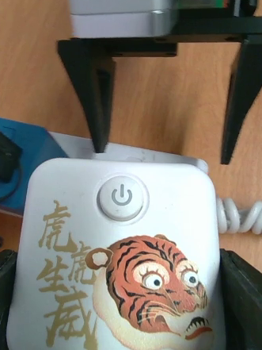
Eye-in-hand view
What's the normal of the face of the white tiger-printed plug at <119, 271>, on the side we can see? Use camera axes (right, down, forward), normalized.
[0.06, -0.30, -0.95]
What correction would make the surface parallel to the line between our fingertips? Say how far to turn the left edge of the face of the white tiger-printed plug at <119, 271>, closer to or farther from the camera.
Turn it farther from the camera by 1 degree.
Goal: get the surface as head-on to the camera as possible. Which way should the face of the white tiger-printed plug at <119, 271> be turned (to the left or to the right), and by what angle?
Turn it left by 2 degrees.
